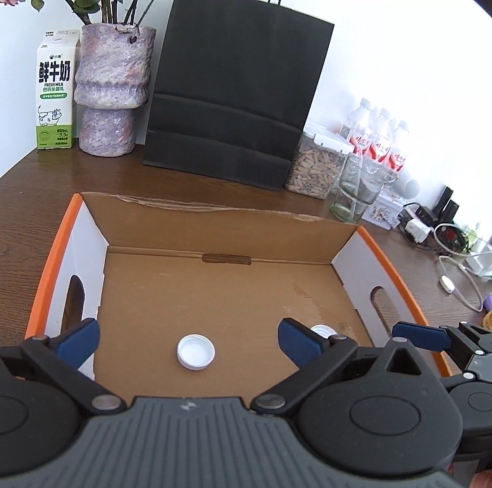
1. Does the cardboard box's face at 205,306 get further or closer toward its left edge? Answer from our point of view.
Closer.
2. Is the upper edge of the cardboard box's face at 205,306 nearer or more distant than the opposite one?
More distant.
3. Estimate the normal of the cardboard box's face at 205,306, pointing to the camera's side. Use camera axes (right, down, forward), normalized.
(0.31, -0.75, -0.59)
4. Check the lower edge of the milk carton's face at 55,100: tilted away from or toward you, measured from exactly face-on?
Away from me.
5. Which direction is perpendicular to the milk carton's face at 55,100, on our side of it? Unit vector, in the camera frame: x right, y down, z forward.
(0.35, 0.64, -0.69)
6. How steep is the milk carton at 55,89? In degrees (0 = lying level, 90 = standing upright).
88 degrees.
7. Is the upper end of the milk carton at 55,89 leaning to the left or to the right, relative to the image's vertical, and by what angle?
To the right by 2 degrees.
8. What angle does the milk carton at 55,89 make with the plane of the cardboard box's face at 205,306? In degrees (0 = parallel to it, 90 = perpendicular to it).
87 degrees.
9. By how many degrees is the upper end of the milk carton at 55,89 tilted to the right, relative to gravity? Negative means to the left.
0
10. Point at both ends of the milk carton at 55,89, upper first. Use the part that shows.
59,30 and 55,148
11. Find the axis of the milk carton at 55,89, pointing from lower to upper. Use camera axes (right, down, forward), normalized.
(0.29, -0.77, -0.56)
